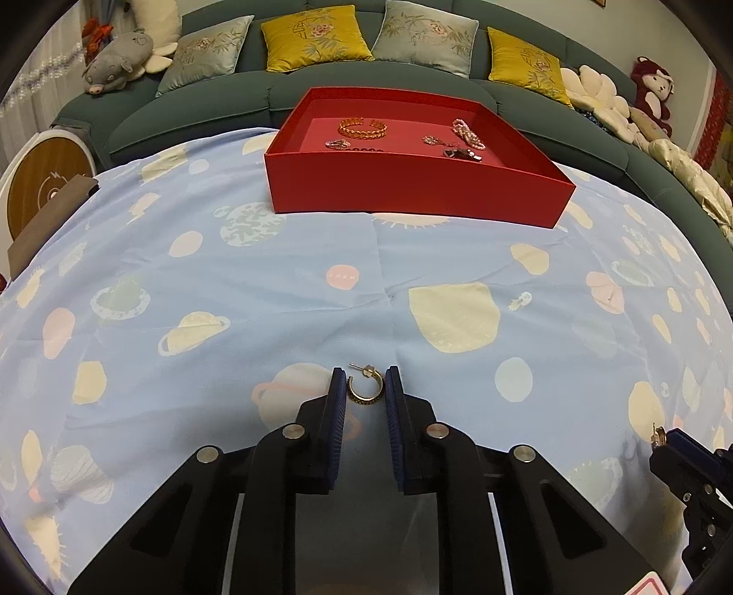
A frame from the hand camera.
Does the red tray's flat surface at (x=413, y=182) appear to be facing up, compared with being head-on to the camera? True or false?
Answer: false
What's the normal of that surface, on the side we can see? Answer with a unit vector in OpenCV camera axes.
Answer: [0.04, 0.81, -0.58]
